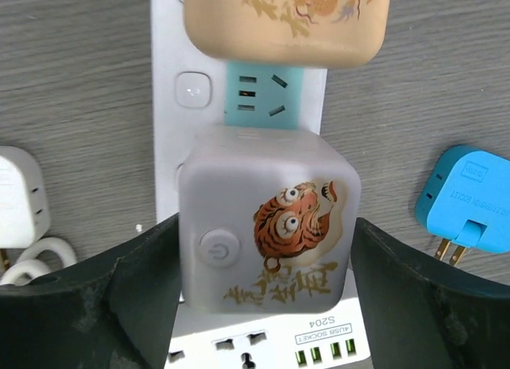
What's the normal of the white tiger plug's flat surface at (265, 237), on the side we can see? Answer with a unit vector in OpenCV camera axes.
x=0.04, y=0.29, z=-0.96
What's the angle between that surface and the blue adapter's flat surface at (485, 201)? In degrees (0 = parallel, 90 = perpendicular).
3°.
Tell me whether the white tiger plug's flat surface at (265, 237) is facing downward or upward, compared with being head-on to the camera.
Down.
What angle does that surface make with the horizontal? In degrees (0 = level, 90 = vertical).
2°.
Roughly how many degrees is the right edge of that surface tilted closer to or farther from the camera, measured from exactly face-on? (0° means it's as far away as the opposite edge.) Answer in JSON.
{"direction": "farther", "degrees": 4}
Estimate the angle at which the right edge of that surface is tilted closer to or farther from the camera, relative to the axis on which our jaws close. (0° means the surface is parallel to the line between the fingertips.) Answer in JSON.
{"direction": "farther", "degrees": 6}
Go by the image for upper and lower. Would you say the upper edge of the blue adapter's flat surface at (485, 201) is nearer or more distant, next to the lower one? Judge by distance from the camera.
Nearer.
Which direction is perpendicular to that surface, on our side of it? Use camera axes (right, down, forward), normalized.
x=0.00, y=0.31, z=-0.95
